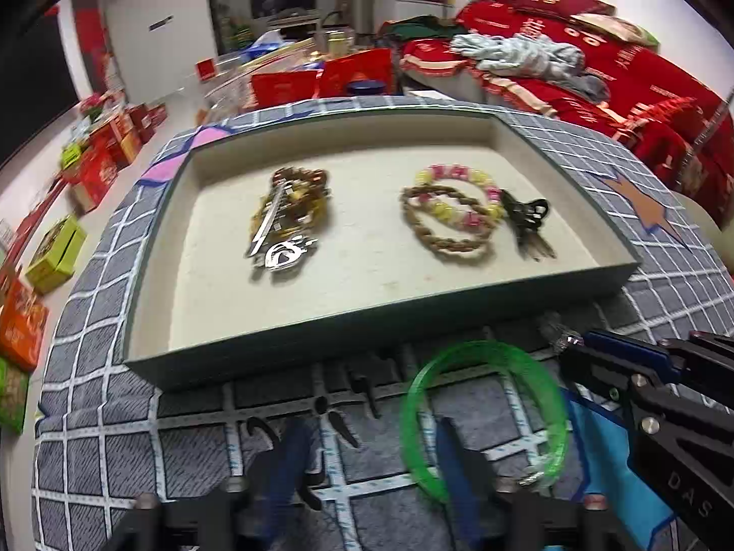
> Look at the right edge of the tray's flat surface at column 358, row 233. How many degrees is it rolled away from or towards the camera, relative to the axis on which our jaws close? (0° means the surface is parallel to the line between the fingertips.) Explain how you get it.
Normal (right, down, forward): x=-0.02, y=-0.65, z=-0.76
Line between the fingertips: x=1.00, y=0.01, z=0.00
Result: 1 degree towards
